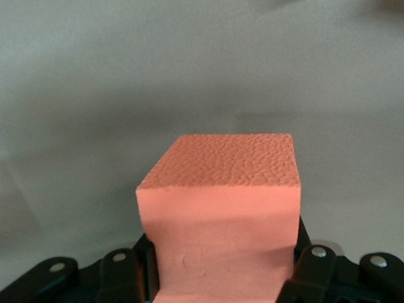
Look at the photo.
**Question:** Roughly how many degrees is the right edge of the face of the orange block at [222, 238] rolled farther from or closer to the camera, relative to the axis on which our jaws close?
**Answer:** 2 degrees closer

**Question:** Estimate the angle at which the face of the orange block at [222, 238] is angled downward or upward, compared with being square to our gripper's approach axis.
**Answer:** 8 degrees down

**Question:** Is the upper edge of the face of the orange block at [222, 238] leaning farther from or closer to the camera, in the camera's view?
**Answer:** Closer

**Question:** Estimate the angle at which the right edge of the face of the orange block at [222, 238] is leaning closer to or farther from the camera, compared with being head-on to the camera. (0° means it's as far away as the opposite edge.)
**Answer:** 8 degrees closer

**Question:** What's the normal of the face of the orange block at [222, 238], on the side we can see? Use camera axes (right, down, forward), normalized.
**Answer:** [-0.17, 0.39, -0.91]

